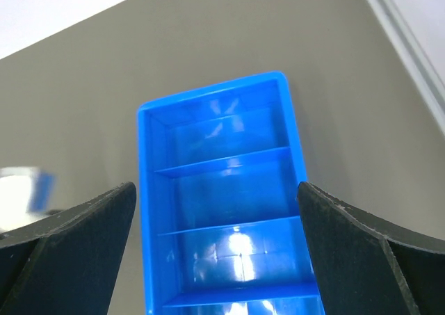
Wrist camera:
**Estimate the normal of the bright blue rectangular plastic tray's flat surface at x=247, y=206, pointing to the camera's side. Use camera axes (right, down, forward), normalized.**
[-0.24, -0.22, -0.95]

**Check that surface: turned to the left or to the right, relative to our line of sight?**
To the left.

